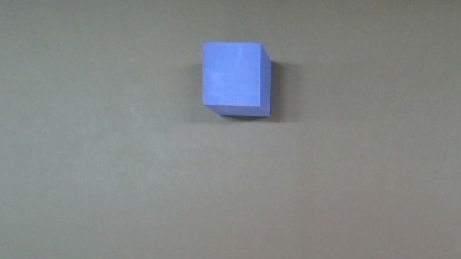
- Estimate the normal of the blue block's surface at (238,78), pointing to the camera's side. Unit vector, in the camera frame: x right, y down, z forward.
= x=-0.19, y=-0.12, z=-0.97
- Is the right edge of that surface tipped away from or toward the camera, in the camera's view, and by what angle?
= Toward the camera by 10°
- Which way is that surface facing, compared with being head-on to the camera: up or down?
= Up
